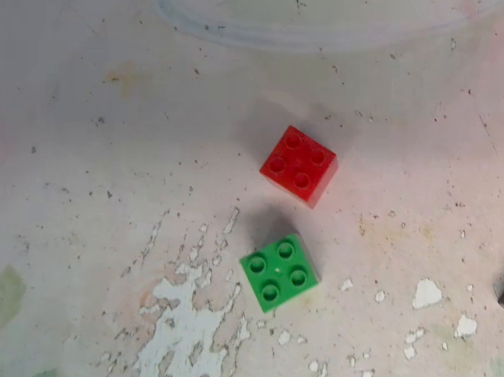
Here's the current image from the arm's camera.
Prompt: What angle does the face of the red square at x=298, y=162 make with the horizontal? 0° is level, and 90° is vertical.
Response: 4 degrees.

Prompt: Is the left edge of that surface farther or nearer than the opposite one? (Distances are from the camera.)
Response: Farther.

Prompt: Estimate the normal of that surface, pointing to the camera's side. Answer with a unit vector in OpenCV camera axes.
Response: [-0.25, -0.08, -0.96]

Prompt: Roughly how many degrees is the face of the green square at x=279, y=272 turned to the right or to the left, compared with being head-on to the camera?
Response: 10 degrees left.

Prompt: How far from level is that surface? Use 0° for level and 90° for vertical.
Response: 2 degrees.

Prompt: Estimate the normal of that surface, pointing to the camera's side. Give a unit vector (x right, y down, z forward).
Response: [-0.23, -0.14, -0.96]

